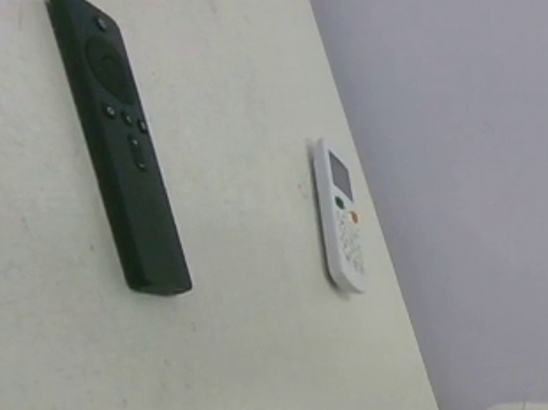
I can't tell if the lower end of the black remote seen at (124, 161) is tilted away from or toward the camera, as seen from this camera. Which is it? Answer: Toward the camera
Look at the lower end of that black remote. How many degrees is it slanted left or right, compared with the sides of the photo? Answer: 17° right
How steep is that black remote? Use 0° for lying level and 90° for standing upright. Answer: 0°
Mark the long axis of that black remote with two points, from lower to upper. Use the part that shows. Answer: (163, 296) and (75, 0)
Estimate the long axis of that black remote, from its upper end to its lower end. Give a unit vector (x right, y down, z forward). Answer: (0.20, 0.94, -0.29)
